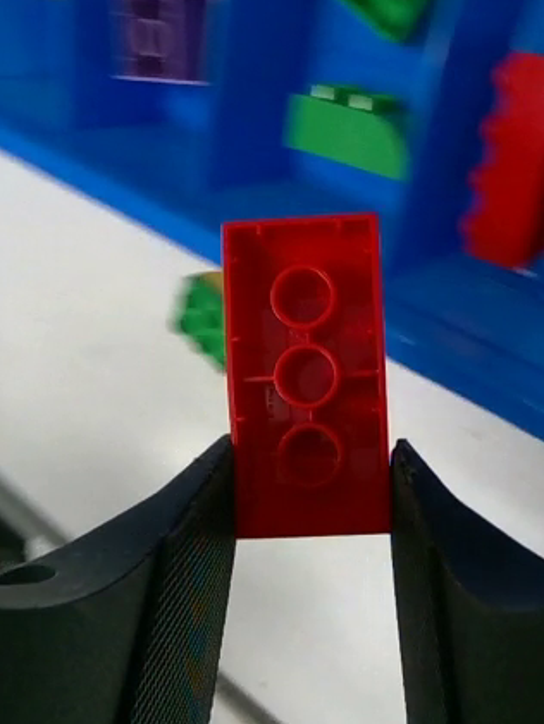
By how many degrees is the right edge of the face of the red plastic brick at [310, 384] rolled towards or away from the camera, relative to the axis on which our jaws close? 4 degrees towards
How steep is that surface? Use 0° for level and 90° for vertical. 38 degrees
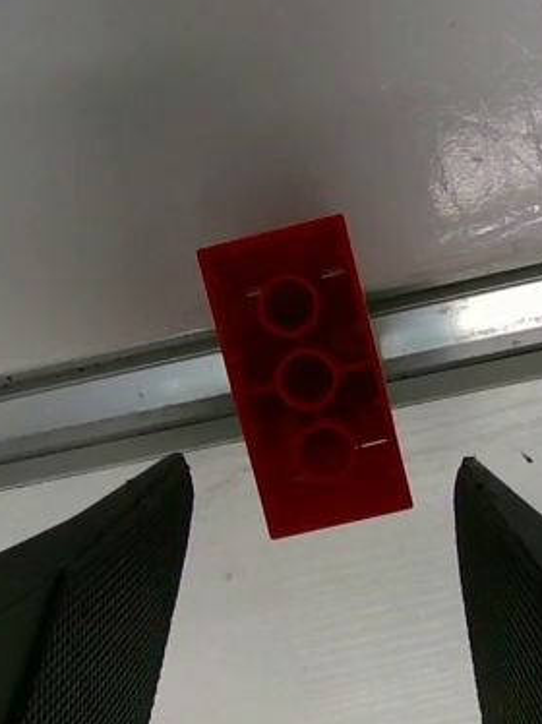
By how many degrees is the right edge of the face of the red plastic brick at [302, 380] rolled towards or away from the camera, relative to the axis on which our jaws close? 0 degrees
